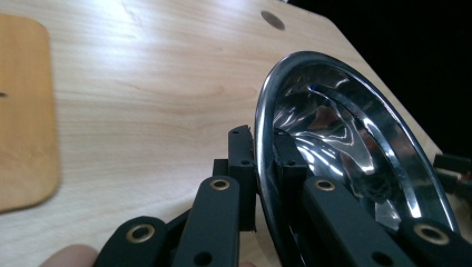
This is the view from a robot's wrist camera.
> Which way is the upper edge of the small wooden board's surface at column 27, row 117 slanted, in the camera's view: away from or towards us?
Away from us
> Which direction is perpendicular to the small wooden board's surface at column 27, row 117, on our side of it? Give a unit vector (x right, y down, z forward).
[0.48, -0.55, -0.68]
